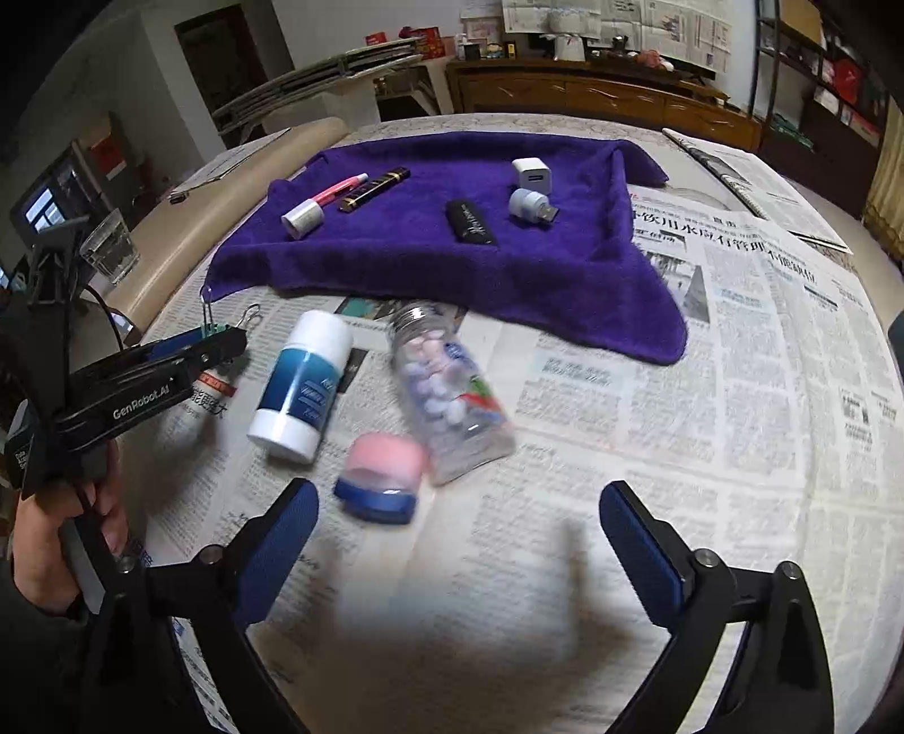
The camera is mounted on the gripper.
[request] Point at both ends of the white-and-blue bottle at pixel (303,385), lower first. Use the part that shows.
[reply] (278,458) and (334,313)
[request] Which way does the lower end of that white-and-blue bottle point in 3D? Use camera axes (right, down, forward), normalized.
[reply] [-0.17, 0.85, -0.51]
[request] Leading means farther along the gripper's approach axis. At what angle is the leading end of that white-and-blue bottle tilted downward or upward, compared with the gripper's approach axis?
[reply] 47° up
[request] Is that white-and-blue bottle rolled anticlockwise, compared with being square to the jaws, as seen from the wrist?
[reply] No
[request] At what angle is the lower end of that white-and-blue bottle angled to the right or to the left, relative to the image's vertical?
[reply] 21° left
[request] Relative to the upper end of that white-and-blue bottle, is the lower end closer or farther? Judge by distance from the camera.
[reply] Closer
